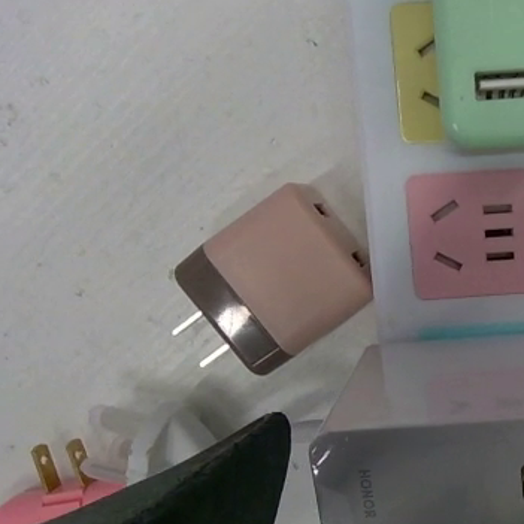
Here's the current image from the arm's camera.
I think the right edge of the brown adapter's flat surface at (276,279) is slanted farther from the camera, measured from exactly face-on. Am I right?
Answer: no
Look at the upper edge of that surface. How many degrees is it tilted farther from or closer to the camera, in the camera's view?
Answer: closer by 7 degrees
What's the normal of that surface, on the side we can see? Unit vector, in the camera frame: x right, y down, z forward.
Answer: [-0.29, 0.09, -0.95]
